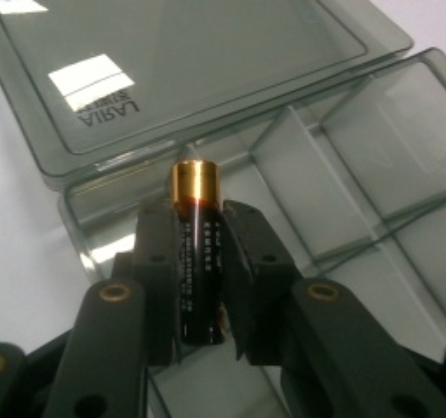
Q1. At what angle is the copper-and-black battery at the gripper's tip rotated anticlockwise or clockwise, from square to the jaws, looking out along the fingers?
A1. 0 deg

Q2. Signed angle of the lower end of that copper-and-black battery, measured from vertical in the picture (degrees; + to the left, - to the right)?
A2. -1

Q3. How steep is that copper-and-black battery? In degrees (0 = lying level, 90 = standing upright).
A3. 7 deg

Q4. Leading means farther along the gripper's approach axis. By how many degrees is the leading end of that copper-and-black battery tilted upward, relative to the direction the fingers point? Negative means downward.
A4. 60

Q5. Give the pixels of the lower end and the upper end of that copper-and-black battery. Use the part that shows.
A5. x=202, y=344 and x=197, y=160

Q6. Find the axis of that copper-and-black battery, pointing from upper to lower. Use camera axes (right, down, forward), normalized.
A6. x=0.04, y=0.98, z=-0.21

